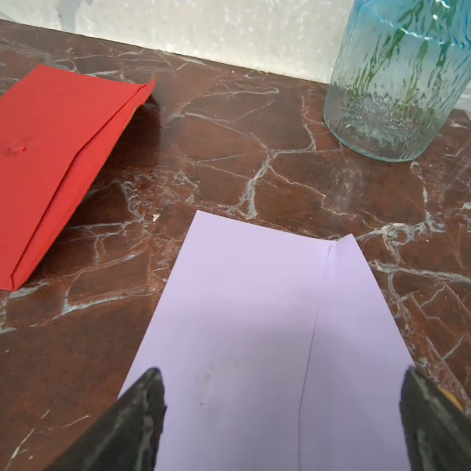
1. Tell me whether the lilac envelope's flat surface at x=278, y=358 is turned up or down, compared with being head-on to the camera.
up
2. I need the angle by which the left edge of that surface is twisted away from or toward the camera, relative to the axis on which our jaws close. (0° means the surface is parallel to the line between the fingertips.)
toward the camera by 9°
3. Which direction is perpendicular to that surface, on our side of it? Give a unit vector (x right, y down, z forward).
(0.04, -0.57, -0.82)
